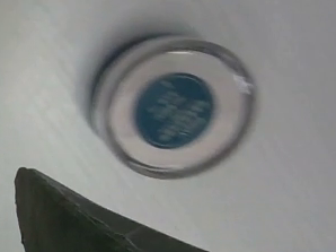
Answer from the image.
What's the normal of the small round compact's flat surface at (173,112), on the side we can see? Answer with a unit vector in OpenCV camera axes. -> (0.35, 0.29, -0.89)
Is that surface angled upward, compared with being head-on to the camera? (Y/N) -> N
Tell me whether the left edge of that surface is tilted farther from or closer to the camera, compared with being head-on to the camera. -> closer
